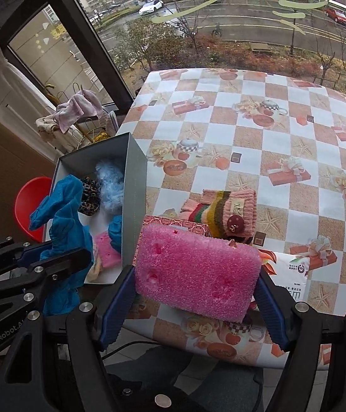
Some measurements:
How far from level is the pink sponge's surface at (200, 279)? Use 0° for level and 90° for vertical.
17 degrees
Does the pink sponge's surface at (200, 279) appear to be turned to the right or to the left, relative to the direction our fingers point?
left
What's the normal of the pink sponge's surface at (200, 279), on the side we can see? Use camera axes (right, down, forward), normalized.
x=-0.24, y=-0.04, z=-0.97
